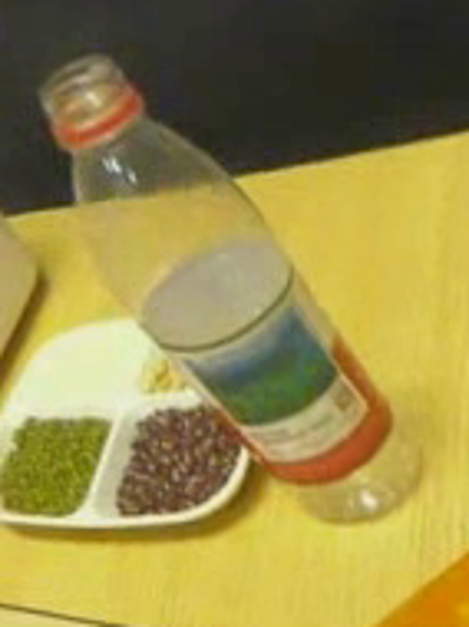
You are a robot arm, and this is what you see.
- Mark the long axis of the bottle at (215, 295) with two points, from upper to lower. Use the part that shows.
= (66, 66) and (391, 508)
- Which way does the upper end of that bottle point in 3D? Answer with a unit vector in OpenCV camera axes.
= (-0.49, -0.75, -0.45)
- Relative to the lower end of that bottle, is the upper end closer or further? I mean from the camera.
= closer
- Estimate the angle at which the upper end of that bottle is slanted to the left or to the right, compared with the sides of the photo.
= left by 36 degrees
